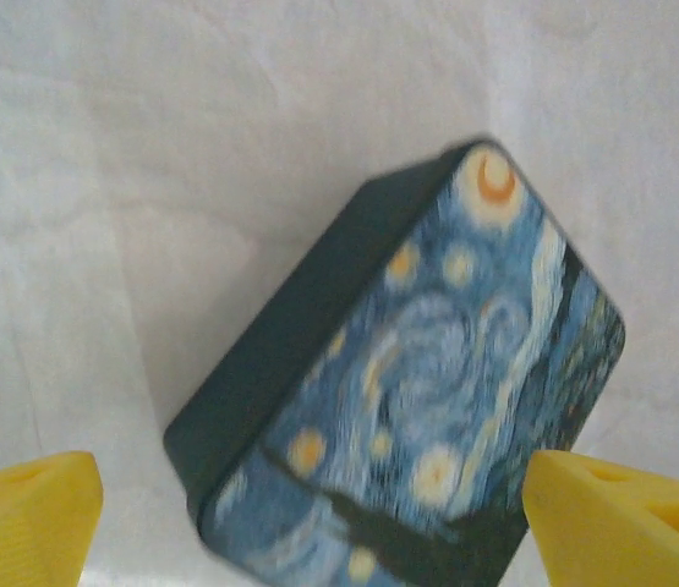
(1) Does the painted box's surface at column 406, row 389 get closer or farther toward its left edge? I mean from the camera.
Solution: closer
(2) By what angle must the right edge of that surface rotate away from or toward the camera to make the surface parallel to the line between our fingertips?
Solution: turn it 26 deg toward the camera
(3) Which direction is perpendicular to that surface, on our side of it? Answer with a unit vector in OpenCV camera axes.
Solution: (0.49, 0.03, -0.87)
